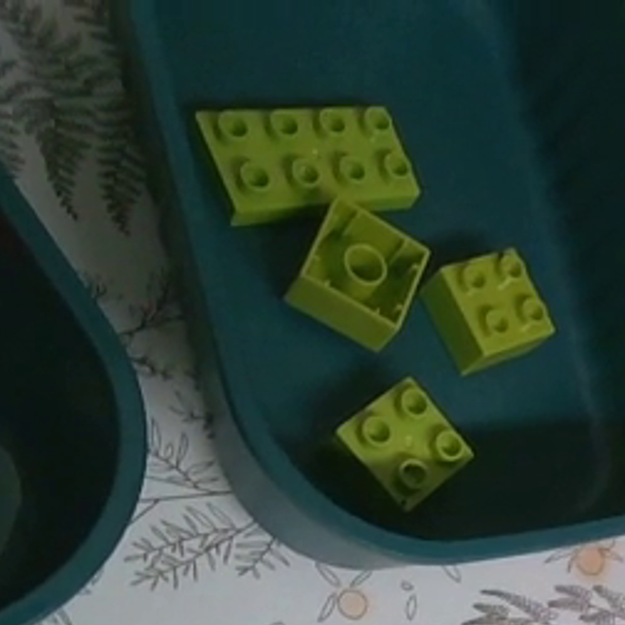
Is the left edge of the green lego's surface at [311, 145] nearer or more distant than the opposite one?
Nearer
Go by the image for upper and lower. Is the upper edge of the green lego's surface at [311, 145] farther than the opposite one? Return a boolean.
True
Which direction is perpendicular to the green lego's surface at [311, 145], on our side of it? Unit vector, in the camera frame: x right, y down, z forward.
x=0.27, y=-0.43, z=-0.86
